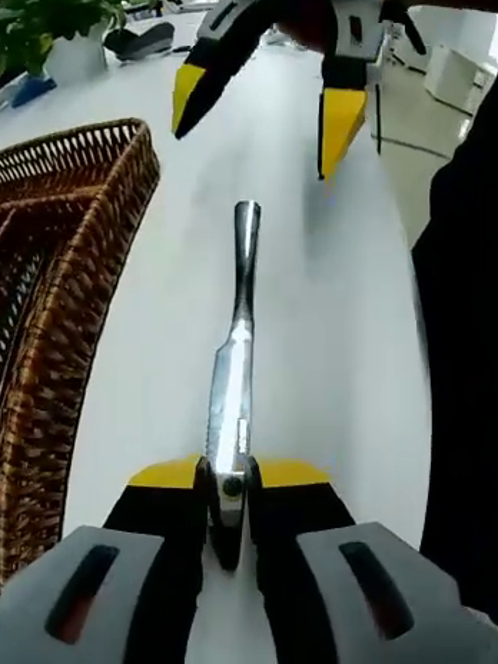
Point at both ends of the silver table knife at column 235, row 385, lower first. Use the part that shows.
column 216, row 567 and column 248, row 200
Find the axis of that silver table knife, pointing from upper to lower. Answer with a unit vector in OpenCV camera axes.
x=-0.06, y=0.90, z=-0.44
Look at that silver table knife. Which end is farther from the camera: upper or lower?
The upper end.
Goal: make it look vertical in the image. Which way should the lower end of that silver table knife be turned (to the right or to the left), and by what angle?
Turn it to the right by 5°.
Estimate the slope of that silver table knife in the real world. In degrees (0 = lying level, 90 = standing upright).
3°.
